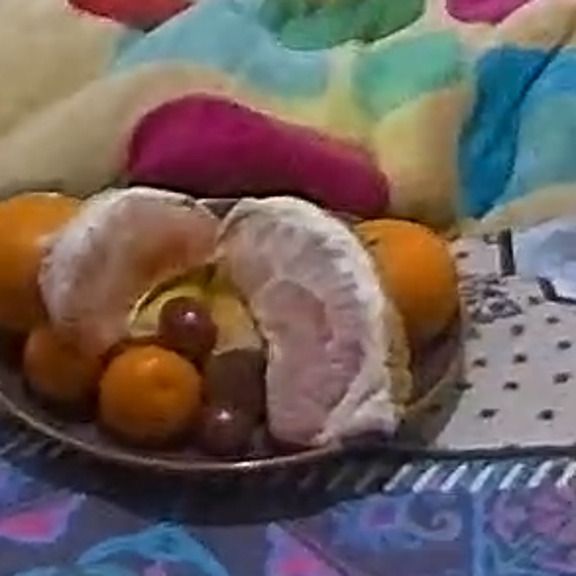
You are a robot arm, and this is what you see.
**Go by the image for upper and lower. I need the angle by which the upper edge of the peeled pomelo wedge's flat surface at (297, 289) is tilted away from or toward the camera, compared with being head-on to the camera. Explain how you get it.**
Normal (right, down, forward): x=-0.41, y=-0.40, z=-0.82
Result: Away from the camera by 26°

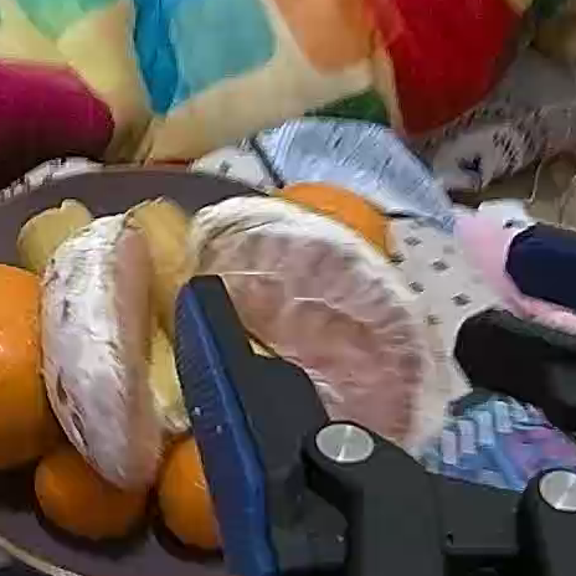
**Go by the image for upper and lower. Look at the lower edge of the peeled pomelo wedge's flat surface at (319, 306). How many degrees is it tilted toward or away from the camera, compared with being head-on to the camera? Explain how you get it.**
Normal (right, down, forward): x=0.11, y=-0.08, z=-0.99
Result: Toward the camera by 3°

